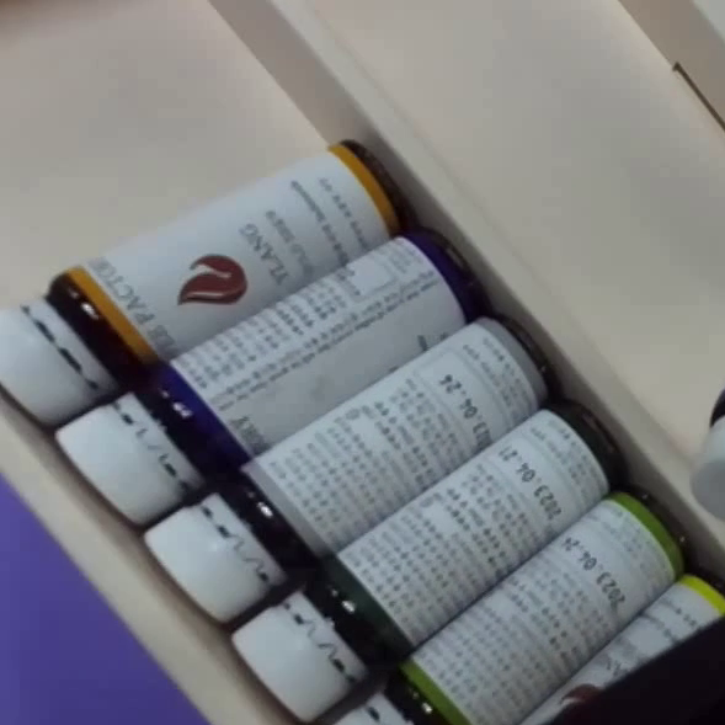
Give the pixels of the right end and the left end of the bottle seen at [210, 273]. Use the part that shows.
[387, 174] and [4, 389]
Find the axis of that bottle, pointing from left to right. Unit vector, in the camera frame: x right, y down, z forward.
(0.80, -0.59, 0.15)
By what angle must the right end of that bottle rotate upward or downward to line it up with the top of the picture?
turn it down by 29 deg
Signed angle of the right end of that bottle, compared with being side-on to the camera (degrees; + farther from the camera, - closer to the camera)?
6
